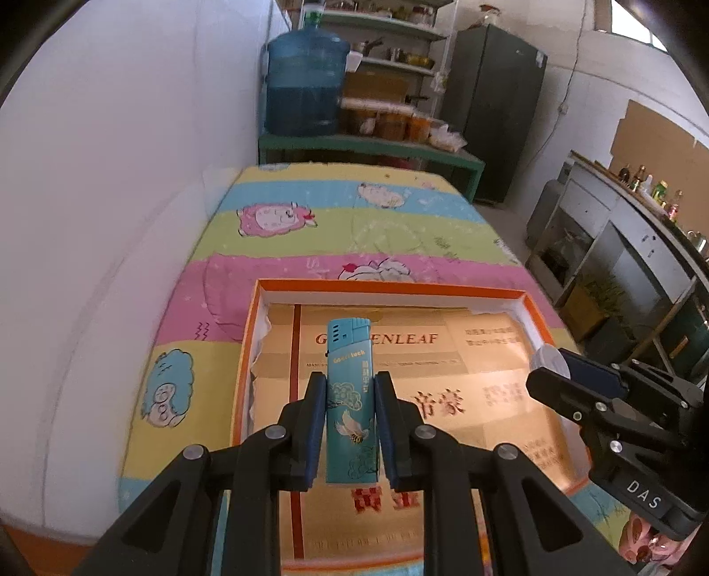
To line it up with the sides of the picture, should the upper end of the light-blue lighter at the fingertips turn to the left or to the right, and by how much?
turn it right by 1°

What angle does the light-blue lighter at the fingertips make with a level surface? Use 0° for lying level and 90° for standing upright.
7°

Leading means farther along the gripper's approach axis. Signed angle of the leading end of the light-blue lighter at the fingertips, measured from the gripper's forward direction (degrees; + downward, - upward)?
-39

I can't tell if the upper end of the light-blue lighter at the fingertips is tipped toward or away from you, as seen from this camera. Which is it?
away

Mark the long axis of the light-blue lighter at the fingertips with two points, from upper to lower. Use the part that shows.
(350, 317) and (353, 484)

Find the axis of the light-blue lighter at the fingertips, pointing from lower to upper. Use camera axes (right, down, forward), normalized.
x=-0.03, y=-0.77, z=0.64

